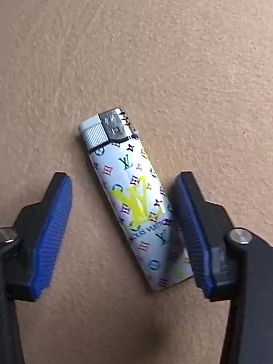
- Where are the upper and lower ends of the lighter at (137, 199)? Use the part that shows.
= (104, 111) and (172, 287)
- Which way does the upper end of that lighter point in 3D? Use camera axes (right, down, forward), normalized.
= [-0.35, -0.93, 0.08]
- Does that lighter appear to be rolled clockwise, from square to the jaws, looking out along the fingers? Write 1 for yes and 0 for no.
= 0
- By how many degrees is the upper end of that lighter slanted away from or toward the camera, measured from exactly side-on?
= away from the camera by 1 deg
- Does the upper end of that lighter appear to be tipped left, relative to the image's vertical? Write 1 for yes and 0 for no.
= 1
